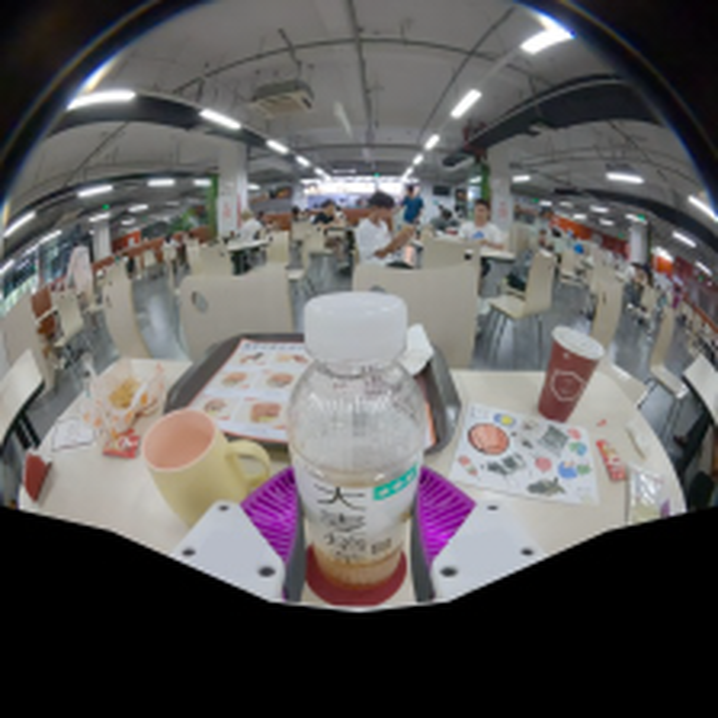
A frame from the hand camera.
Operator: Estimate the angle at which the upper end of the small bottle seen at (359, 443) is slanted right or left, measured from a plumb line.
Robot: 2 degrees left
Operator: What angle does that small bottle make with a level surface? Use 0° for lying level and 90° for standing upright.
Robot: 76 degrees
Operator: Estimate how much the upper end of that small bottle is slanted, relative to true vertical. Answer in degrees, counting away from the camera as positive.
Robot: 14
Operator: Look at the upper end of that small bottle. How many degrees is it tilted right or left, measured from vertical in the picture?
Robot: 2 degrees left
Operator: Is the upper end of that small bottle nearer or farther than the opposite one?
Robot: Nearer
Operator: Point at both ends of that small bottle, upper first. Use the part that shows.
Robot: (356, 292) and (363, 588)
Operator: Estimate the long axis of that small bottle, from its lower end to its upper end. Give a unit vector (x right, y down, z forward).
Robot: [-0.02, -0.96, -0.27]
